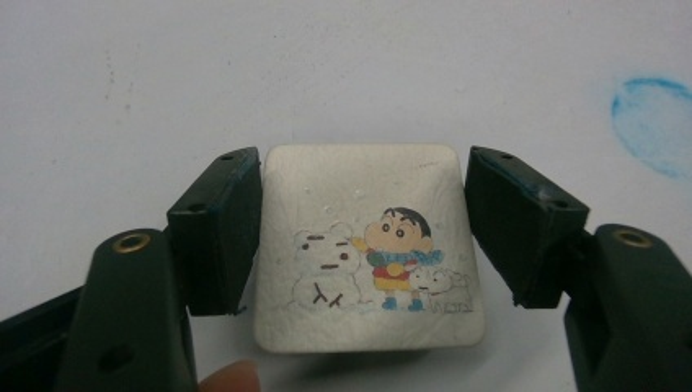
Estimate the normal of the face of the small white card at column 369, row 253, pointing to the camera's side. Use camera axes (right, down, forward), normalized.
x=0.01, y=-0.40, z=-0.92
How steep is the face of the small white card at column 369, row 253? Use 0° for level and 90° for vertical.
3 deg
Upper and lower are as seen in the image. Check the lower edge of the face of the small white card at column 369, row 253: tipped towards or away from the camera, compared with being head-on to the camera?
towards
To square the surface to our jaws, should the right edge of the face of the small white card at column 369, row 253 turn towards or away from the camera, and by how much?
turn it 1 deg towards the camera
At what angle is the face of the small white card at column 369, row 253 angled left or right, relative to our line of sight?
4 deg right
